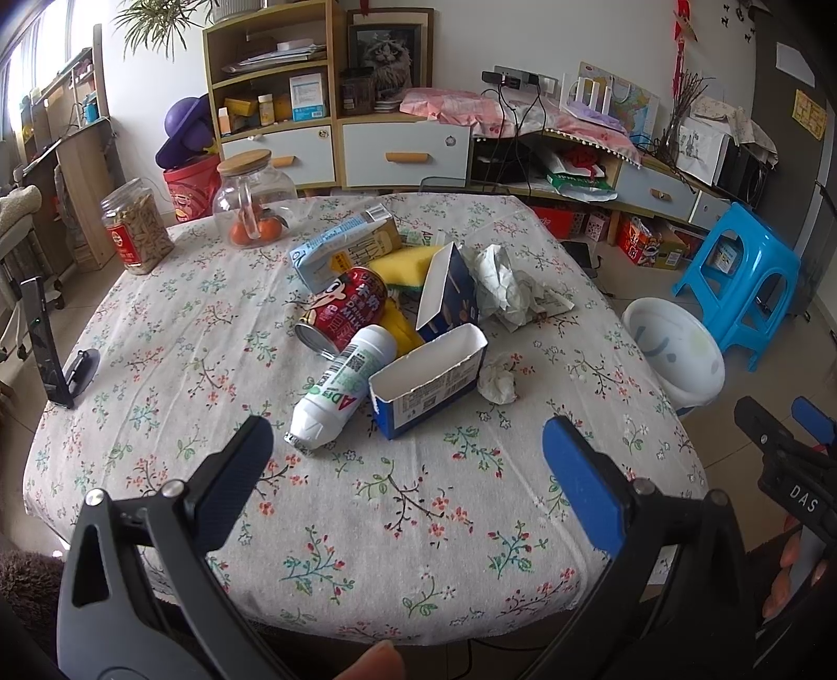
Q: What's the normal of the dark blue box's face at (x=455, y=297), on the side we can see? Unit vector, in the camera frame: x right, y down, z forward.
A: [0.86, -0.14, -0.49]
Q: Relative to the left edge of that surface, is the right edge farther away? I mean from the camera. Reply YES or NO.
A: YES
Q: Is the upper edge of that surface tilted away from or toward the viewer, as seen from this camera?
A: away from the viewer
